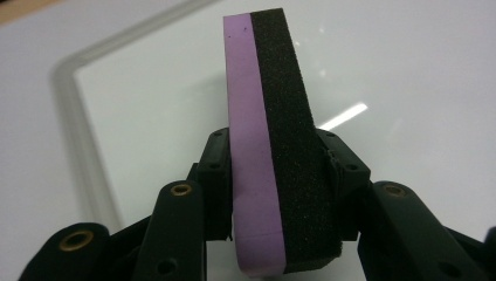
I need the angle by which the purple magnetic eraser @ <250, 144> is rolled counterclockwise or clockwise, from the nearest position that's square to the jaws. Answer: counterclockwise by 7°
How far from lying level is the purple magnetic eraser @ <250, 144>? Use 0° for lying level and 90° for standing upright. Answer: 1°
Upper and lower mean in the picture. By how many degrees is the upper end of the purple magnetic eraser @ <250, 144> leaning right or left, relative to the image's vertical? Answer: left by 6°
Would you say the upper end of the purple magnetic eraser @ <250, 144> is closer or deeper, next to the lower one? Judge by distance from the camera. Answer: deeper
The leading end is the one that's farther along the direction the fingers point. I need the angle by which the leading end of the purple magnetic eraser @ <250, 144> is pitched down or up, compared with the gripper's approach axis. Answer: up by 46°
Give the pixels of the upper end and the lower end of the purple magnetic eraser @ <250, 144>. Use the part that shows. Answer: <236, 15> and <265, 276>
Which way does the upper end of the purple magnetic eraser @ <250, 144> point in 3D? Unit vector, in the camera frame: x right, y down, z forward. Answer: x=-0.09, y=-0.89, z=0.45
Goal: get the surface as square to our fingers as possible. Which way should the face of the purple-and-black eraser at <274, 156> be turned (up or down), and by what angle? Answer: turn it down by 44°
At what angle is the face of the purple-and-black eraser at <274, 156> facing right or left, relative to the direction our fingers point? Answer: left by 6°
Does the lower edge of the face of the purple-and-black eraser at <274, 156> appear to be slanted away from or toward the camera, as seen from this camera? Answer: toward
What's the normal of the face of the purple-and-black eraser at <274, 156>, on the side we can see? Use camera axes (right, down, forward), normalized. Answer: x=-0.08, y=-0.44, z=-0.89
